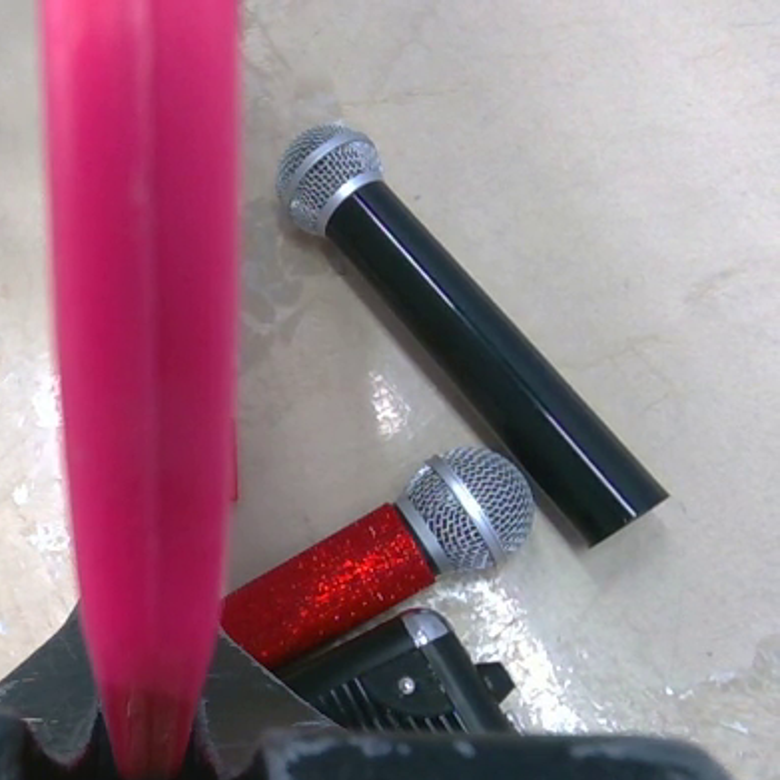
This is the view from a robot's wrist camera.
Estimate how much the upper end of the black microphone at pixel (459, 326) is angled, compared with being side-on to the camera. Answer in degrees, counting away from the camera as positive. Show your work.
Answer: Ends: upper (294, 141); lower (630, 520)
Axis, lower to upper (right, down, forward): [-0.60, -0.75, 0.26]
Result: 17
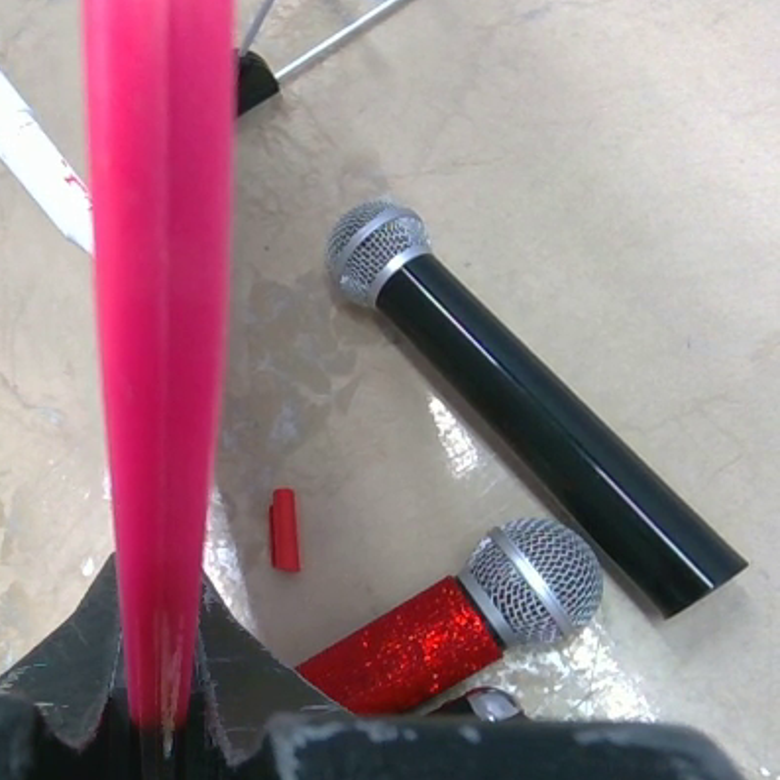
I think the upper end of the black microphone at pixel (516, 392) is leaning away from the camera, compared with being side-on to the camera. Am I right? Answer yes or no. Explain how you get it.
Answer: Ends: upper (342, 219); lower (712, 589)
Axis, lower to upper (right, down, forward): [-0.62, -0.70, 0.35]
Result: Yes.
